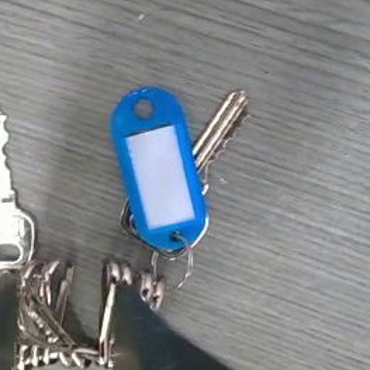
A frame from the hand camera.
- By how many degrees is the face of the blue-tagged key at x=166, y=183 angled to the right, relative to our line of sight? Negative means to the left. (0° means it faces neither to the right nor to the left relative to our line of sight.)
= 0
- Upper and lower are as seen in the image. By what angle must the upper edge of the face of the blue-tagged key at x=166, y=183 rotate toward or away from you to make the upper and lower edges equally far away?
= turn it 7 degrees away from me
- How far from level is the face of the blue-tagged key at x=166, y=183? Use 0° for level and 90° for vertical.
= 4 degrees
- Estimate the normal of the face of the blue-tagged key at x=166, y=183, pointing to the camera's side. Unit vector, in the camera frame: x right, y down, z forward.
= (0.04, 0.12, -0.99)
